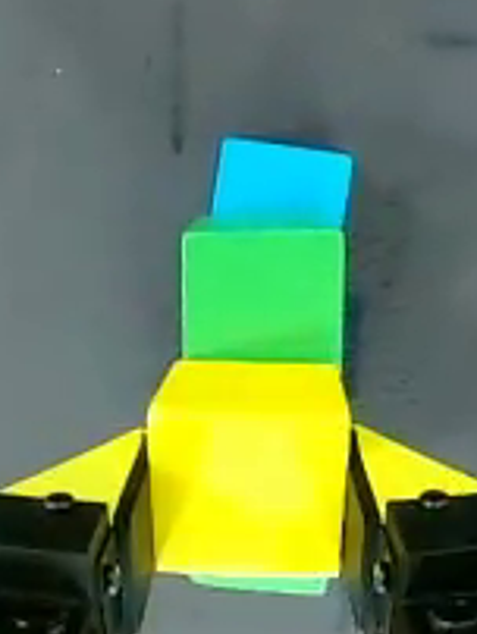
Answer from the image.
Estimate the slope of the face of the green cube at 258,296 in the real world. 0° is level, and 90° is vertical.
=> 1 degree
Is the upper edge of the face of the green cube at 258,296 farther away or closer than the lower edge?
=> closer
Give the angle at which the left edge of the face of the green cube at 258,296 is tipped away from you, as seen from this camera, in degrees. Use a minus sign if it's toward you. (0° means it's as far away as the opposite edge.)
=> 0
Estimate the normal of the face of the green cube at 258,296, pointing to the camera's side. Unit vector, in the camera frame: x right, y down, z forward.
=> x=-0.03, y=0.26, z=-0.97
